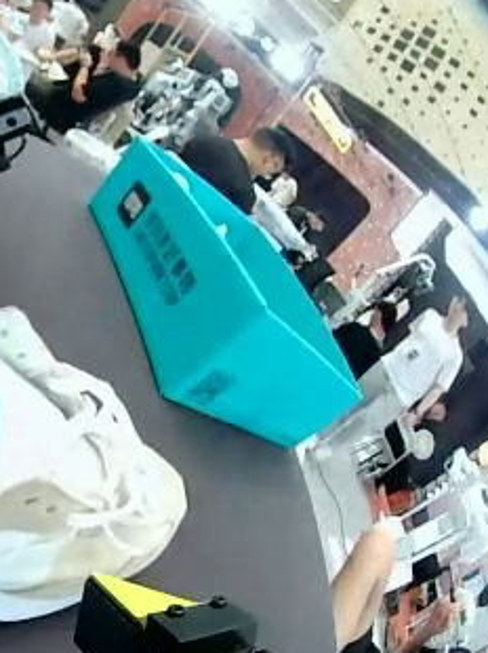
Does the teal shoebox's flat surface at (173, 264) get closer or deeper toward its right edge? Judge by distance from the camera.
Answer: Closer.
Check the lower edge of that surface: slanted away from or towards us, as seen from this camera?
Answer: Towards.
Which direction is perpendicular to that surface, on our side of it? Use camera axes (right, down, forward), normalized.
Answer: x=-0.53, y=-0.34, z=-0.78
